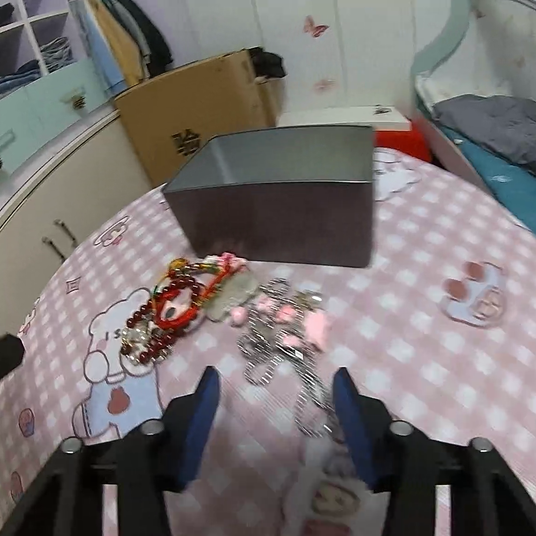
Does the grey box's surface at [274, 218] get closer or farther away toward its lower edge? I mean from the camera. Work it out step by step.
Normal (right, down, forward): x=-0.27, y=0.74, z=-0.61
Result: farther away
